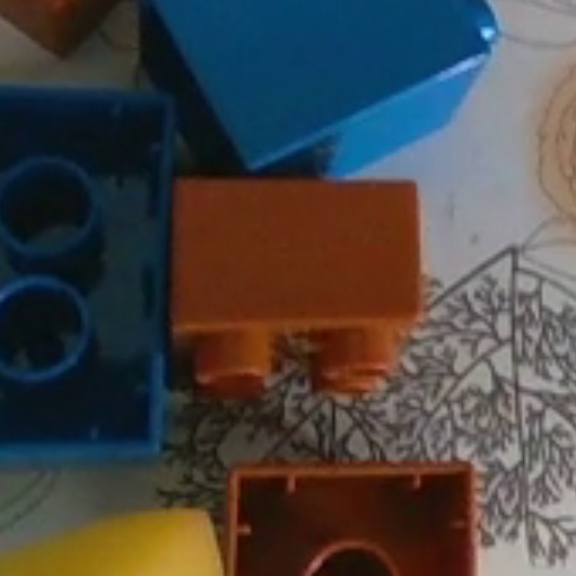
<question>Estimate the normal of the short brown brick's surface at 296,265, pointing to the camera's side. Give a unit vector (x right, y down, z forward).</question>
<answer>(0.07, -0.22, -0.97)</answer>
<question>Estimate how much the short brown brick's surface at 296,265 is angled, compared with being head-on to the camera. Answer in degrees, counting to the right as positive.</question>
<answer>5</answer>
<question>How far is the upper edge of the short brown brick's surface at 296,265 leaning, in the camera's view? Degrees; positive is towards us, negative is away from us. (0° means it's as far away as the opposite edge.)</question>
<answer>-13</answer>
